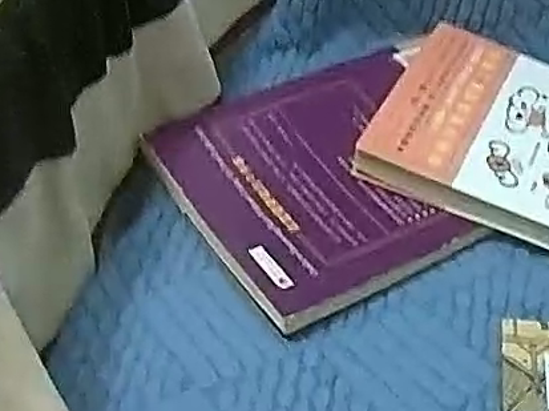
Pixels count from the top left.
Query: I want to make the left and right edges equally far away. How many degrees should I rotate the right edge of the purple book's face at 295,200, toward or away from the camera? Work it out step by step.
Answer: Normal (right, down, forward): x=0.06, y=-0.71, z=-0.70
Result: Turn it 6 degrees toward the camera
